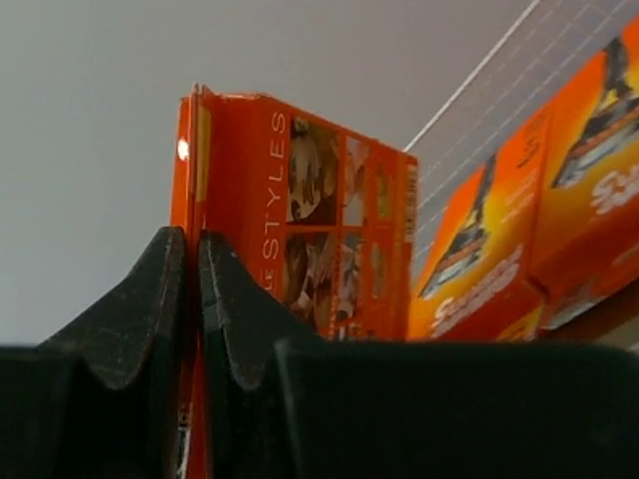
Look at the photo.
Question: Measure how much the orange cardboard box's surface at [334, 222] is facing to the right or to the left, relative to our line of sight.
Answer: to the right by 67°

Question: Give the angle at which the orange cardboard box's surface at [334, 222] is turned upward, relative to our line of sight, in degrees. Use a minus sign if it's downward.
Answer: -4

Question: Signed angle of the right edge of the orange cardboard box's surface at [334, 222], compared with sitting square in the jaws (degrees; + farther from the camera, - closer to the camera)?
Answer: 54

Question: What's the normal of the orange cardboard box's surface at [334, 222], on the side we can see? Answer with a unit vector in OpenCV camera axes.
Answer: (0.91, 0.04, -0.41)

